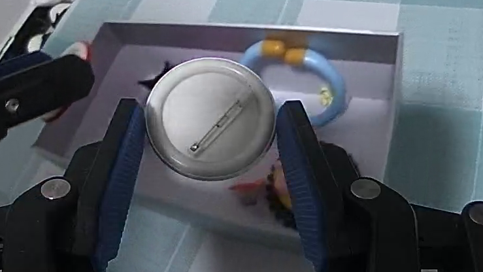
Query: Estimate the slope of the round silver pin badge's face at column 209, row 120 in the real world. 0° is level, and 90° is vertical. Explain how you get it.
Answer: Normal (right, down, forward): x=0.07, y=-0.23, z=-0.97
Up: x=-0.30, y=-0.41, z=-0.86
Result: 25°
